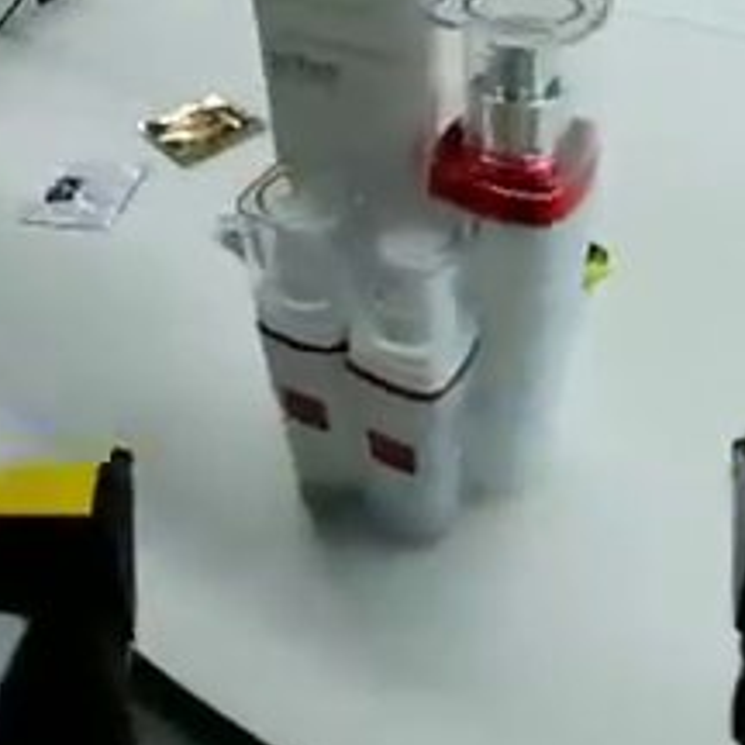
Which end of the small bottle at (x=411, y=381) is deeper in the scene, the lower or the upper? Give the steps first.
Ends: upper (x=403, y=222); lower (x=419, y=540)
Axis, lower to upper (right, down, forward): (-0.06, -0.72, -0.70)
Result: Lower.
